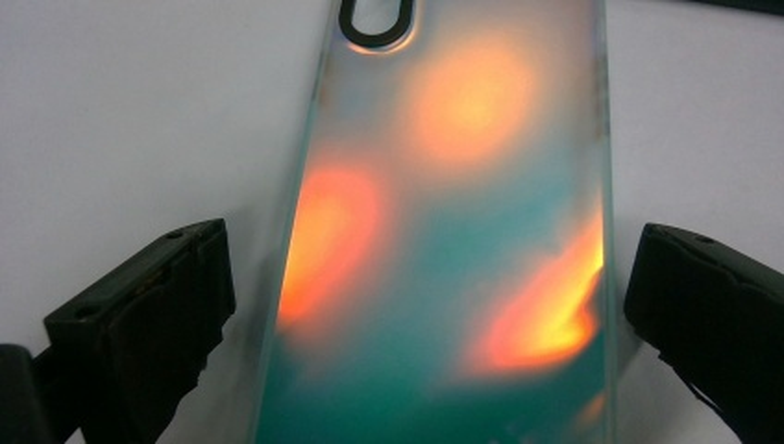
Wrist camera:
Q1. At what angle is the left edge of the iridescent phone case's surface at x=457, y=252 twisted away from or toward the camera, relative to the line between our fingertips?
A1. away from the camera by 3 deg

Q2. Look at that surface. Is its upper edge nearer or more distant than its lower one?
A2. more distant

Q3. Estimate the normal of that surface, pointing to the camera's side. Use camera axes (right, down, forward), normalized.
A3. (-0.04, -0.28, -0.96)

